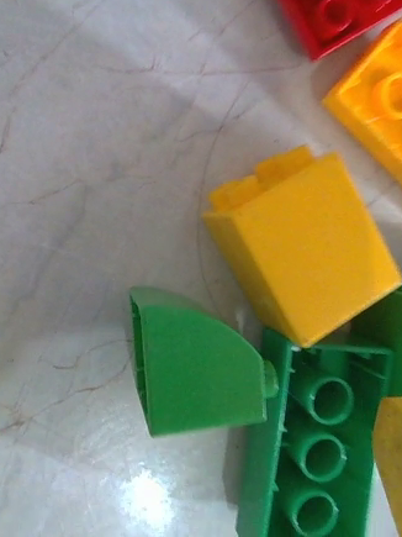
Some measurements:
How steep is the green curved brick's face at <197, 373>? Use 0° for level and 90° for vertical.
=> 0 deg
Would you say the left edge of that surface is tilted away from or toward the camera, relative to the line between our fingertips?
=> Toward
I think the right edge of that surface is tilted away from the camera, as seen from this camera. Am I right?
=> Yep
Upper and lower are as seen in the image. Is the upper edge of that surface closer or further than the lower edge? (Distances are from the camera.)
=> Closer
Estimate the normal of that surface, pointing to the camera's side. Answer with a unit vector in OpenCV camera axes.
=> (0.22, 0.10, -0.97)
